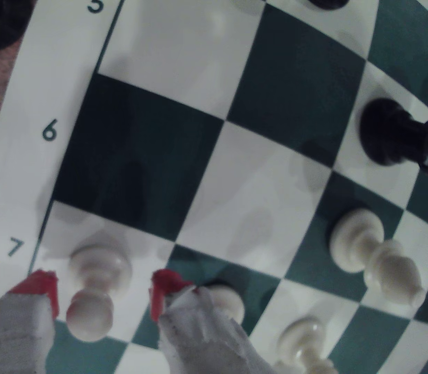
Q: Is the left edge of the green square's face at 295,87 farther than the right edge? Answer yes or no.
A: No.
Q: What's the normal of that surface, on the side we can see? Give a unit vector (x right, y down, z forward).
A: [0.18, 0.26, -0.95]
